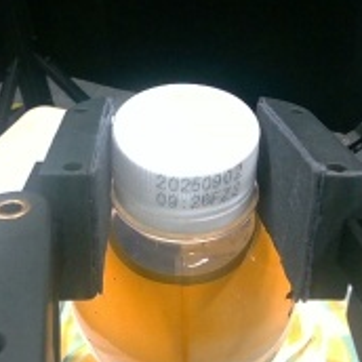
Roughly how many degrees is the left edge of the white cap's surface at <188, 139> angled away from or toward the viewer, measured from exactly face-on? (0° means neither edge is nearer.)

toward by 4 deg

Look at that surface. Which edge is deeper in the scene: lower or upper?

upper

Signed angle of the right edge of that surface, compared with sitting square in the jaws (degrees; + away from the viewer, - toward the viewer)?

0

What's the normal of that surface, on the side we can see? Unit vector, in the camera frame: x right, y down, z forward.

[0.04, -0.70, -0.71]

